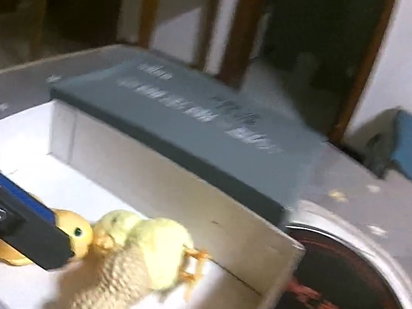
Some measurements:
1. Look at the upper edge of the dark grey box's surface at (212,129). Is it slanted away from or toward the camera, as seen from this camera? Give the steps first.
Normal (right, down, forward): [0.27, -0.82, -0.50]
Result: away from the camera
